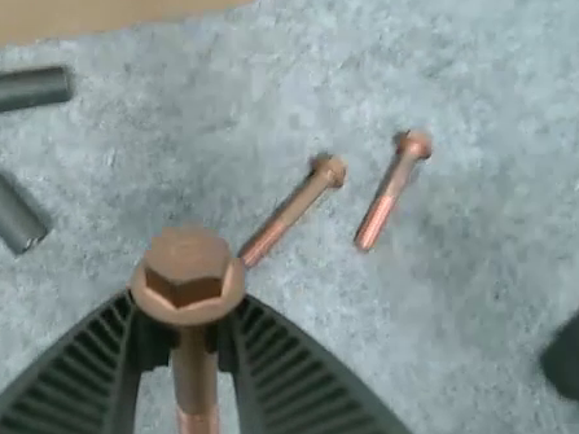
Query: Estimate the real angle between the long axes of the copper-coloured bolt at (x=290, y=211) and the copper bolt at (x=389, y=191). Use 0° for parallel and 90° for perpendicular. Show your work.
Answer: Ends: upper (x=340, y=158); lower (x=242, y=263)
Axis, lower to upper (right, down, forward): x=0.63, y=-0.68, z=0.38
Other ends: upper (x=420, y=131); lower (x=359, y=248)
Other axis, lower to upper: x=0.47, y=-0.82, z=0.34
Result: 13 deg
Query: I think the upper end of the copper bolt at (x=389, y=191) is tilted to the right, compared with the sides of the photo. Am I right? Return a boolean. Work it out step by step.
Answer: Ends: upper (x=420, y=131); lower (x=359, y=248)
Result: True
